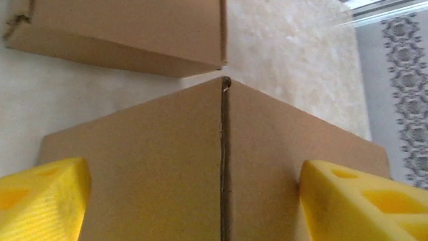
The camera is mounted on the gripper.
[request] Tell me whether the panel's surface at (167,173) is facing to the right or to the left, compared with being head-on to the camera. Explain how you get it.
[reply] Normal (right, down, forward): [-0.64, -0.24, -0.73]
Result: To the left
